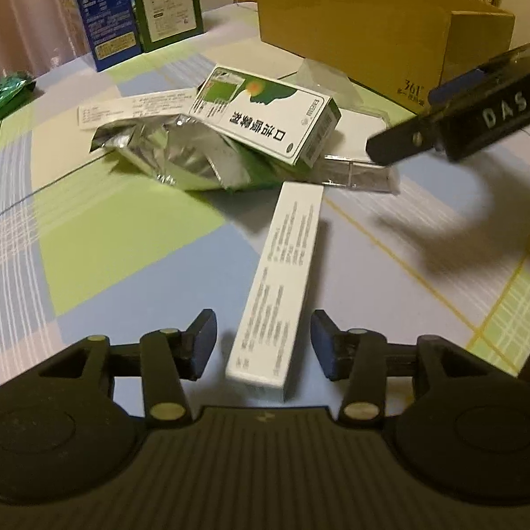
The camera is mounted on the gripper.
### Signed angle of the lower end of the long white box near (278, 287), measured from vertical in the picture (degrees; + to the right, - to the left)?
-13

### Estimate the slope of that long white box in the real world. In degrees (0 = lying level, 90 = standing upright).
5 degrees

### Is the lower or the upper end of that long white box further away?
the upper end

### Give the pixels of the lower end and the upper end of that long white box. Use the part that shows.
(253, 392) and (301, 181)

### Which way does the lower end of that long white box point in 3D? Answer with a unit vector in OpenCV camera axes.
(-0.21, 0.77, -0.60)

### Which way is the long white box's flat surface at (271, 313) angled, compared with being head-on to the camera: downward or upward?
up

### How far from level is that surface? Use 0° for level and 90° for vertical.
5 degrees

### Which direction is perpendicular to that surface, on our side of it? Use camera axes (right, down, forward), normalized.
(-0.06, -0.61, -0.79)

